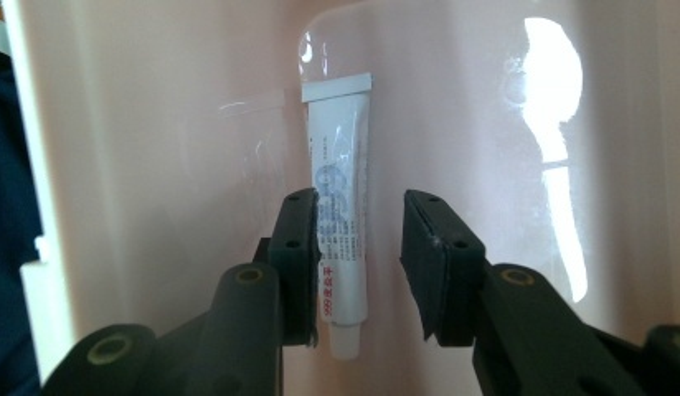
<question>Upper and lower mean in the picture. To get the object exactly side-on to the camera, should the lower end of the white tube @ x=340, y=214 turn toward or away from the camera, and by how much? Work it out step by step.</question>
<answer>Ends: lower x=343, y=358; upper x=337, y=75
Axis, upper to lower (right, down, forward): (0.02, 1.00, 0.00)
Result: Turn it 3 deg toward the camera.</answer>
